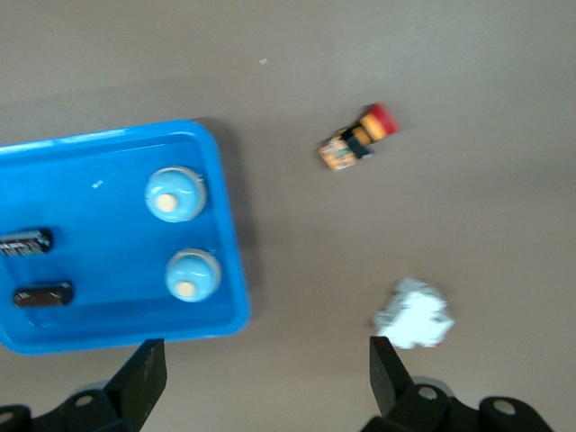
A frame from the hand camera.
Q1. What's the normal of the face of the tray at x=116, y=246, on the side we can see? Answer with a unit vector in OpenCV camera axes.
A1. x=-0.03, y=0.33, z=-0.94

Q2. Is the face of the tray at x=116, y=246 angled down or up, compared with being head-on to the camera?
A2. Down.

